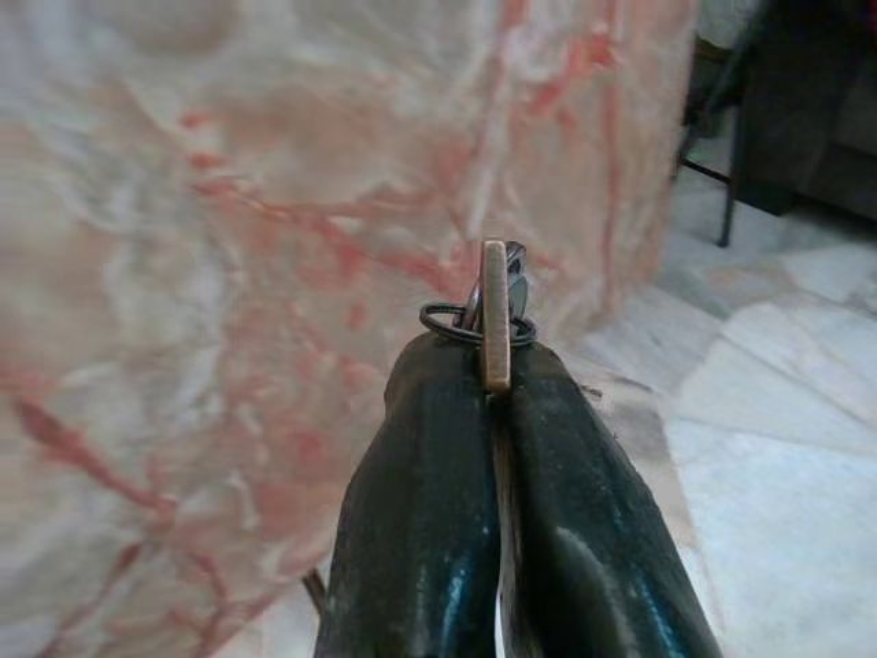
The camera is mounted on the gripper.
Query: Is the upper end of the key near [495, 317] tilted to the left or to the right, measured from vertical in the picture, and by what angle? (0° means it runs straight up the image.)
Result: 1° left
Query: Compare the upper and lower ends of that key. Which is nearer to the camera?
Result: Lower
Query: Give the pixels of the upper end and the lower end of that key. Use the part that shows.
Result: [493, 240] and [497, 394]
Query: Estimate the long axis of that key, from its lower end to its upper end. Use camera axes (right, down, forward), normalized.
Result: [0.04, -0.83, 0.56]
